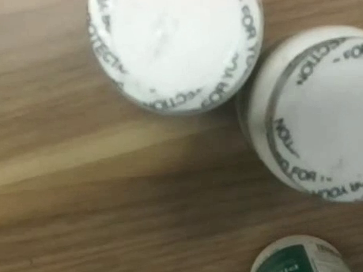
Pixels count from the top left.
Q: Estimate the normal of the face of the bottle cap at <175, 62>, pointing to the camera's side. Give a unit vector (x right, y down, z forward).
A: (-0.01, 0.15, -0.99)
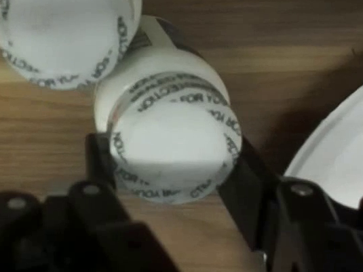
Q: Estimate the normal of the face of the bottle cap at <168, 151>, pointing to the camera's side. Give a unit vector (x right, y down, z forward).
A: (0.10, 0.44, -0.89)
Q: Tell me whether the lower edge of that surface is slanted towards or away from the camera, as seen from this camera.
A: away from the camera
